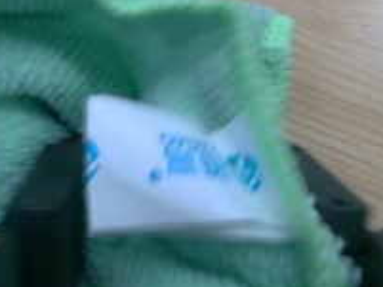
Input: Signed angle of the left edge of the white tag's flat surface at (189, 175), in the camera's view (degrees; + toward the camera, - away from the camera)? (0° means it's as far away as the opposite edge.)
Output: 7
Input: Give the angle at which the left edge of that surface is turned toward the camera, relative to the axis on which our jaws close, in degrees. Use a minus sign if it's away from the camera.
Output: -1
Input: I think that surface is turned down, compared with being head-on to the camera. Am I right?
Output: No
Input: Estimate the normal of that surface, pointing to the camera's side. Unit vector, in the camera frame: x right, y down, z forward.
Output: x=0.11, y=-0.50, z=-0.86
